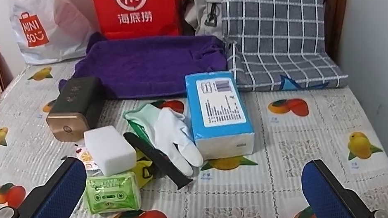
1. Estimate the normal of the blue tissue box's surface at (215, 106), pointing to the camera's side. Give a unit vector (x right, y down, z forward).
x=-0.06, y=-0.72, z=-0.69
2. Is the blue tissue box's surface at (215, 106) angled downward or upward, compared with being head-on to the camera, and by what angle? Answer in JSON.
{"direction": "up", "degrees": 47}
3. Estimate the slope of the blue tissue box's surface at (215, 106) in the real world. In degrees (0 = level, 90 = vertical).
1°
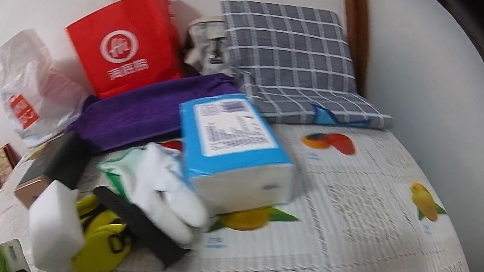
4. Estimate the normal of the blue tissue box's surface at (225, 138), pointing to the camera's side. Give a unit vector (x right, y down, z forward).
x=-0.05, y=-0.83, z=-0.55
